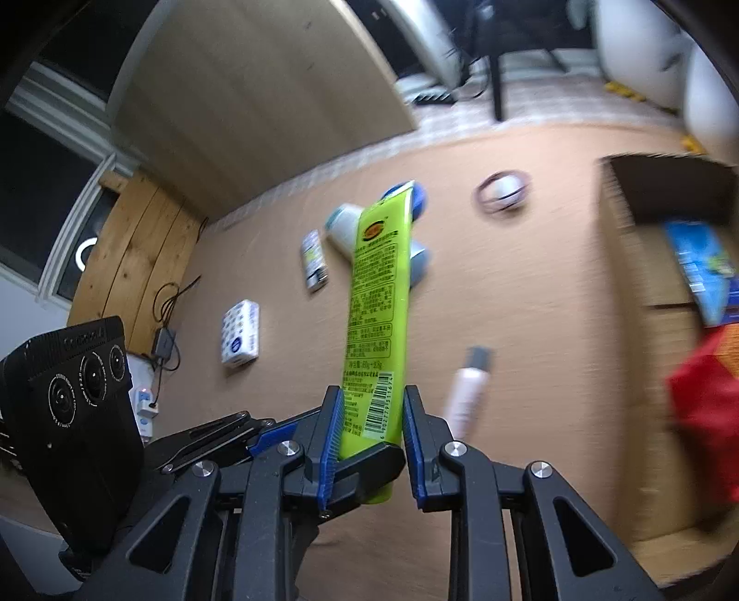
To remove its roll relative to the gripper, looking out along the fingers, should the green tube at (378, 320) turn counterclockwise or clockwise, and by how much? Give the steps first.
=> Ends: upper (386, 179); lower (369, 461)
Axis, lower to upper (right, down, forward): [0.07, -0.95, 0.30]
Fingers: [0.00, -0.19, 0.98]
Result: turn it counterclockwise by 4 degrees
